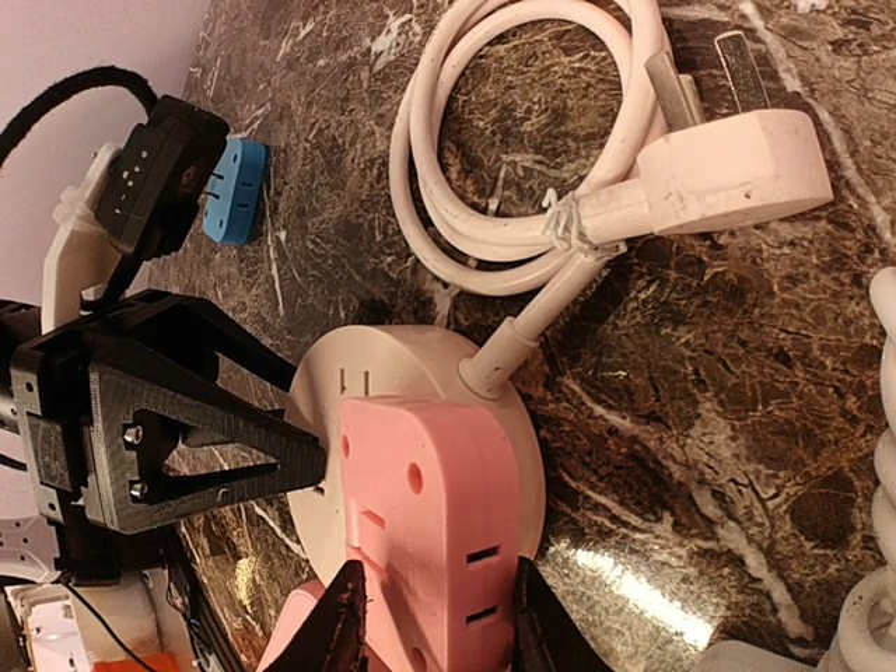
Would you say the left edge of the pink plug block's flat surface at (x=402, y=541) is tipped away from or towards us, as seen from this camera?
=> Away
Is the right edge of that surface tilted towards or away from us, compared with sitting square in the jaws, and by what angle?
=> Towards by 58 degrees
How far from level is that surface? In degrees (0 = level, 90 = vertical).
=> 13 degrees
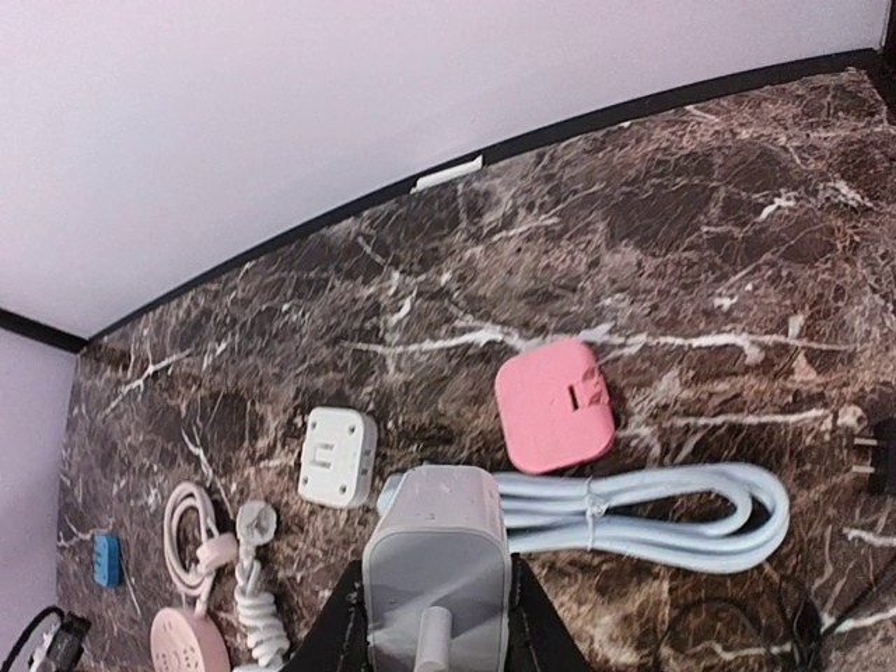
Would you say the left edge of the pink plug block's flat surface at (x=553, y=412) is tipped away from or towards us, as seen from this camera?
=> Away
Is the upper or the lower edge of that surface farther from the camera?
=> Upper
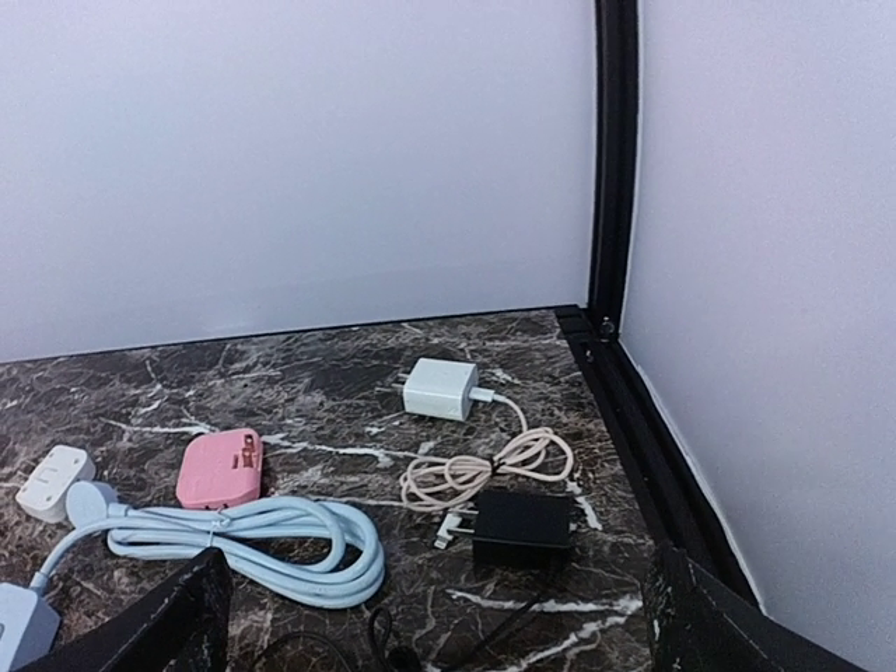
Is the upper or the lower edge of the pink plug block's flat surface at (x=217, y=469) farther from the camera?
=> Upper
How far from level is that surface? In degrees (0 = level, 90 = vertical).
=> 1 degree
